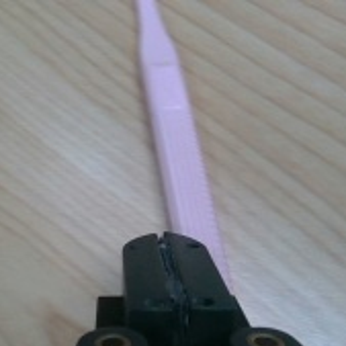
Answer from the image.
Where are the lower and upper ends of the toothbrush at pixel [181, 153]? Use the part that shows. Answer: [219, 292] and [140, 0]
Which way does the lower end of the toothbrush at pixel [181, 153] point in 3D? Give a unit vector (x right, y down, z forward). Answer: (0.22, 0.82, -0.52)
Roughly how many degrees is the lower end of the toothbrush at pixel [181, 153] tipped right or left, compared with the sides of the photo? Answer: Right by 15°.
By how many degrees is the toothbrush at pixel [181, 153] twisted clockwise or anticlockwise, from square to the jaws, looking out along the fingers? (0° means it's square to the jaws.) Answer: Anticlockwise by 13°.
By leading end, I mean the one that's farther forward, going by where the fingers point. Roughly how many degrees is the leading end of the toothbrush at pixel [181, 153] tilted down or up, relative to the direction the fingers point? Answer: Up by 48°.
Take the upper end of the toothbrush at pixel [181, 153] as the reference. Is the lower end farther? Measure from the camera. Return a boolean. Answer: False
